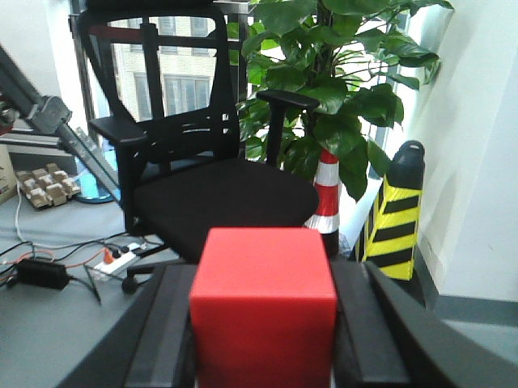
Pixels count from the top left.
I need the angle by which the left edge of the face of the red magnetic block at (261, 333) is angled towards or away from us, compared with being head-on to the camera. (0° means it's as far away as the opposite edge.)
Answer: away from us by 1 degree
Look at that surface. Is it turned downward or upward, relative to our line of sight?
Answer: downward
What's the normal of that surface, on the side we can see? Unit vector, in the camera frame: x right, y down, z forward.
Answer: (-0.01, 0.43, -0.90)
